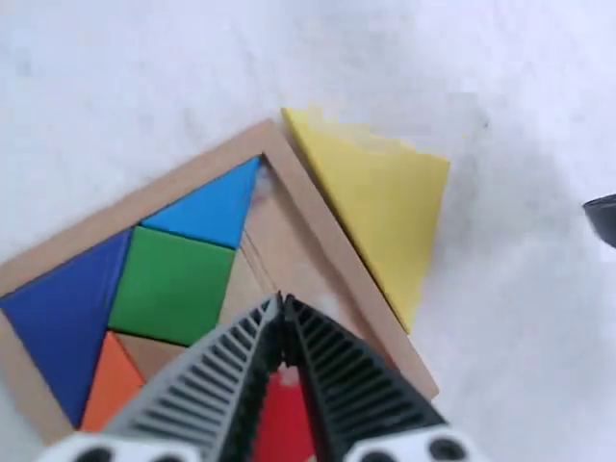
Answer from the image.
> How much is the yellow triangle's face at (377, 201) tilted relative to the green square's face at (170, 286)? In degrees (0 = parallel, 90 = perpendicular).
0 degrees.
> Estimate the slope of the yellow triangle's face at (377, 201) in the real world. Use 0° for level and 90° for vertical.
4 degrees.
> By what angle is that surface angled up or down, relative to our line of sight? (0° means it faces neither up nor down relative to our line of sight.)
Up by 5 degrees.
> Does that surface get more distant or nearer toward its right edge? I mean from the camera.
More distant.
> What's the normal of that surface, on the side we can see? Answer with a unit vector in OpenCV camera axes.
[0.17, -0.02, -0.99]
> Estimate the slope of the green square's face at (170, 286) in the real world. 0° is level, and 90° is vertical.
5 degrees.
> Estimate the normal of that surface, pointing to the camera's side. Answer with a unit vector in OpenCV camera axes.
[0.17, -0.03, -0.98]
